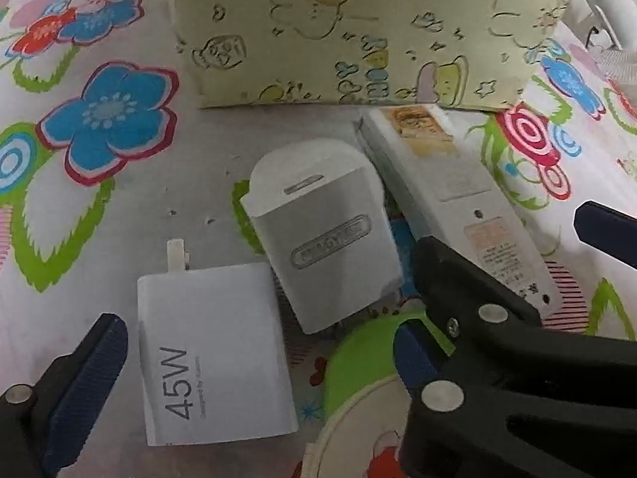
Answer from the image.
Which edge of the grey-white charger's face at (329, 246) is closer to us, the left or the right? Left.
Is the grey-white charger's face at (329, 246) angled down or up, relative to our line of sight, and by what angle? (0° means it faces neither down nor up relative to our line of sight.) Down by 18 deg.
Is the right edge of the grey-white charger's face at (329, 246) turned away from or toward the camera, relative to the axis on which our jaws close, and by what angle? Away by 8 deg.
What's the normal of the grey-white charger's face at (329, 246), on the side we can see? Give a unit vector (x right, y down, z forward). x=0.31, y=0.27, z=-0.91
